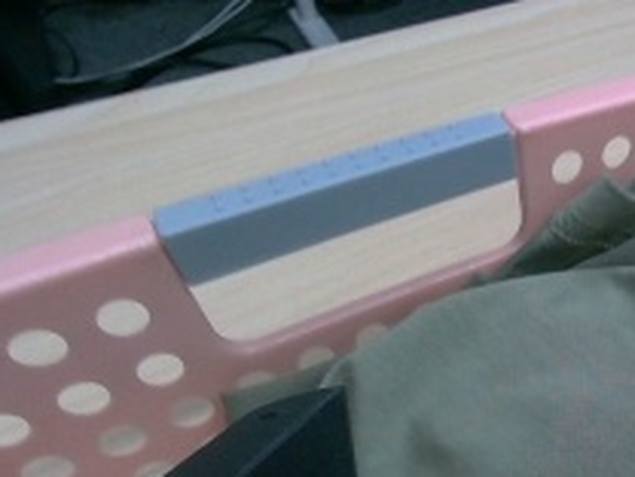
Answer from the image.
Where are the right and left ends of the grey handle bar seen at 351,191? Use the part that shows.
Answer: 514,138 and 167,252
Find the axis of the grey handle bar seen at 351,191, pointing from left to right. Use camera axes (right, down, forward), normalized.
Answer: [0.93, -0.37, 0.05]
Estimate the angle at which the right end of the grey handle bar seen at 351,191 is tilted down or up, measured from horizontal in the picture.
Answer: 18° up
